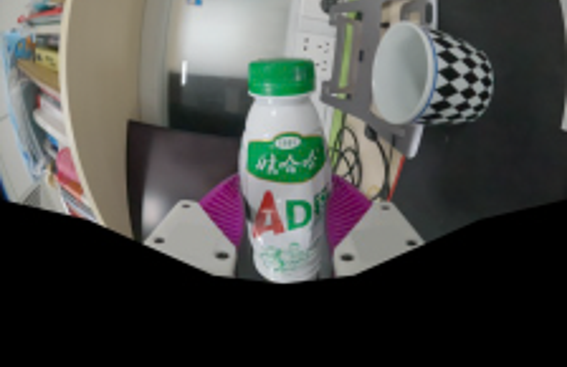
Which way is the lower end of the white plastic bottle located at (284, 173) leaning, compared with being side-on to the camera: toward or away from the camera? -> away
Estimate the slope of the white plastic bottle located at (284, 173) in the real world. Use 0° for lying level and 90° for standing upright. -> 7 degrees
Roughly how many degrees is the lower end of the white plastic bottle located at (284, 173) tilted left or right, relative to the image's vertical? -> right by 2 degrees
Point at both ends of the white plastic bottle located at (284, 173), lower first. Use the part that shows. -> (288, 282) and (281, 59)
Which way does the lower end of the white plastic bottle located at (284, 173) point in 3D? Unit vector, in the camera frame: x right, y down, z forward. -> x=0.03, y=0.90, z=0.43
